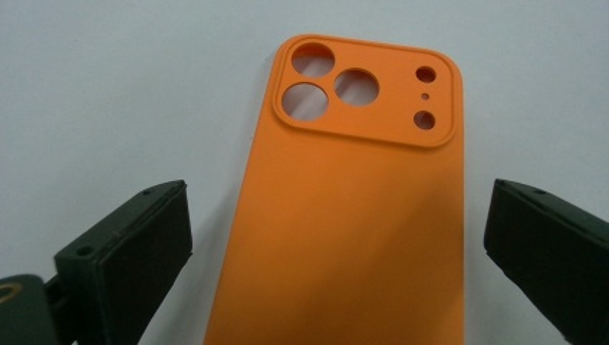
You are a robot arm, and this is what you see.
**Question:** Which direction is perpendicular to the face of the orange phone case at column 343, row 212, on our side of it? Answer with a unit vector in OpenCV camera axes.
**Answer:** x=-0.01, y=-0.32, z=-0.95

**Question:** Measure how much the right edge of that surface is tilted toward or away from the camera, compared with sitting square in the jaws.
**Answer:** 0 degrees

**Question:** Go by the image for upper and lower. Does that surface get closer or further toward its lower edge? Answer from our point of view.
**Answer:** Closer

